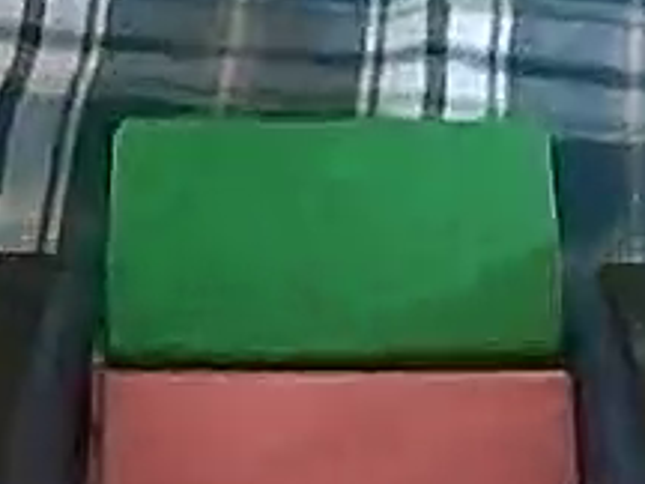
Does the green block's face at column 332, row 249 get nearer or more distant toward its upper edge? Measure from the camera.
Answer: more distant
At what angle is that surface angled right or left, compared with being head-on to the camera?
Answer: right by 3°
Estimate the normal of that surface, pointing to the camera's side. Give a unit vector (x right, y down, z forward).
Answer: x=0.05, y=-0.49, z=-0.87
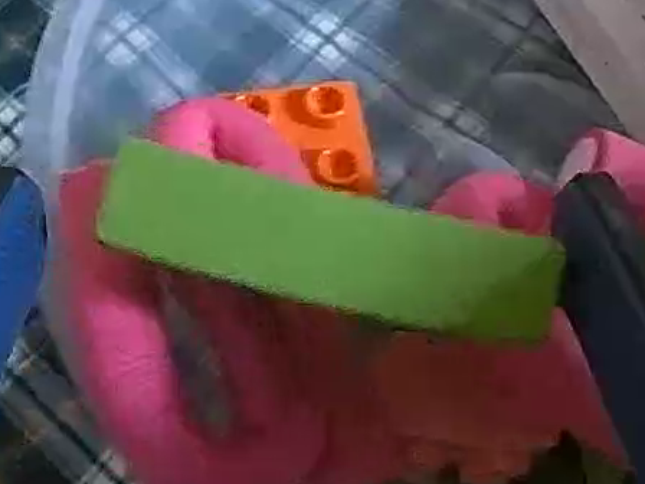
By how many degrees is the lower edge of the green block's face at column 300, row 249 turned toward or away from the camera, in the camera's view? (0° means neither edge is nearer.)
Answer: away by 2°
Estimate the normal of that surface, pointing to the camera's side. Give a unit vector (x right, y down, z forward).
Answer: x=-0.04, y=0.02, z=-1.00
